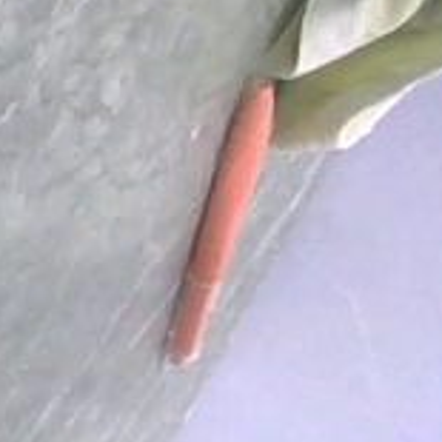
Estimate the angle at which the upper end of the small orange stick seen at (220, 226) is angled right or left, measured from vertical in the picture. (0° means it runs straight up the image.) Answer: 18 deg right.
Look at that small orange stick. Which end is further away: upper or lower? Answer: The lower end.
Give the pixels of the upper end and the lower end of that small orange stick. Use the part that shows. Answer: (267, 81) and (177, 363)
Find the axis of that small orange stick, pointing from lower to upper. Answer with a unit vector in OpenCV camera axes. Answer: x=0.15, y=-0.71, z=-0.69
